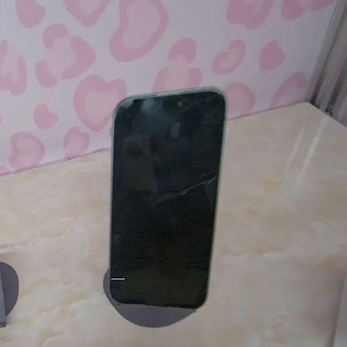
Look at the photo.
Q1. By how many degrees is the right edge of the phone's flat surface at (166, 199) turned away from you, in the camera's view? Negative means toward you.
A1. 5

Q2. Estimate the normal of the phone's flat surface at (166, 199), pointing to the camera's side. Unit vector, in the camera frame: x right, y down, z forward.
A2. [0.10, 0.06, -0.99]

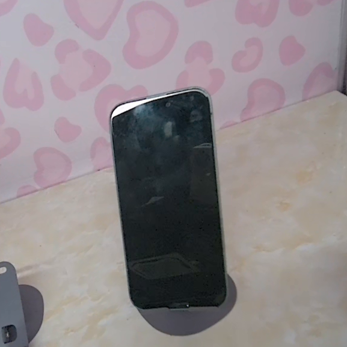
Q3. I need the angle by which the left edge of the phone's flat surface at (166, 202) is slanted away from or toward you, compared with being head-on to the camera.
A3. 4° away

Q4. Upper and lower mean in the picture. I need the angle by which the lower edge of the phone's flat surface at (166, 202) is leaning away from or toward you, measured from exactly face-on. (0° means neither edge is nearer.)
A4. 5° away

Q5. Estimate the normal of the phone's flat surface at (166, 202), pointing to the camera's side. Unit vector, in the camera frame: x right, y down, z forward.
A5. [-0.06, 0.02, -1.00]

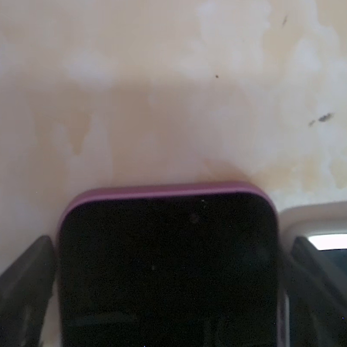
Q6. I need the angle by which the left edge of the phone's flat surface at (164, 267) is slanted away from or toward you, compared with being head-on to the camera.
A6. 4° toward

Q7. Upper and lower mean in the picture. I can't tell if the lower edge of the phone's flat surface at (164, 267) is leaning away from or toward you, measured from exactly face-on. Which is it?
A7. Away

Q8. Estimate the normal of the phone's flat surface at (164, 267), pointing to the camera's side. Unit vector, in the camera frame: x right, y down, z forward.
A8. [0.09, 0.31, -0.95]

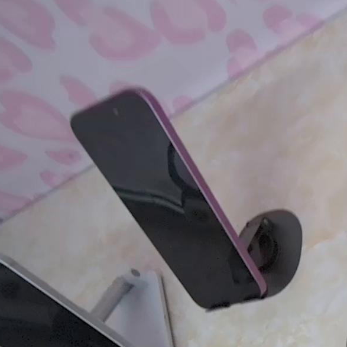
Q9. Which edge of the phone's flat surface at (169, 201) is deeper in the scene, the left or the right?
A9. Left

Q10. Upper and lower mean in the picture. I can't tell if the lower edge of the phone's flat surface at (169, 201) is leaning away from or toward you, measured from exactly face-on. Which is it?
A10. Away

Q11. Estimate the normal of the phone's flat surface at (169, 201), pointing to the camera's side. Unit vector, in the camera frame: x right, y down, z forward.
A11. [-0.61, 0.34, -0.71]

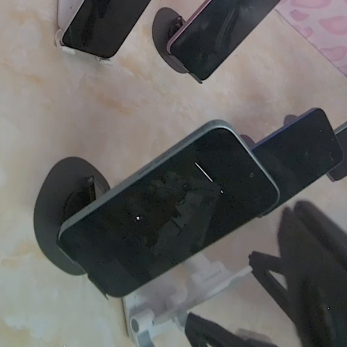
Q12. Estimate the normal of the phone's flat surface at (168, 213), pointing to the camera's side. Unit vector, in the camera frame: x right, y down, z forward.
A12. [0.07, 0.60, -0.80]

